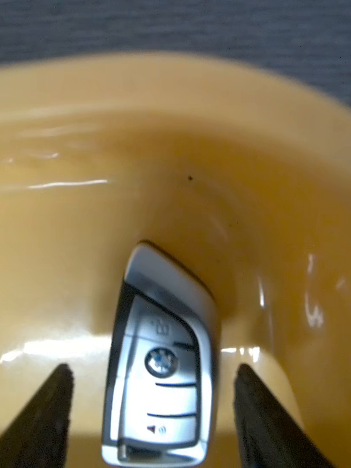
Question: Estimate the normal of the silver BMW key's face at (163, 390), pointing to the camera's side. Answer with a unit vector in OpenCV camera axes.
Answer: (-0.01, 0.18, -0.98)

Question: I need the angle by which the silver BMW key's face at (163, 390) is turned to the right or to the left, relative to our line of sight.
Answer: left by 4 degrees

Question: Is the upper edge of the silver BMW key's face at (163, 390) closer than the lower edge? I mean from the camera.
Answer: yep

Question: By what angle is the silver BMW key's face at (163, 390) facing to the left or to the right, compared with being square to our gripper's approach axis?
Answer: left by 3 degrees

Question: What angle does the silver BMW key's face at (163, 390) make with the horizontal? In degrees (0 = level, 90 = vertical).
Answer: 5 degrees

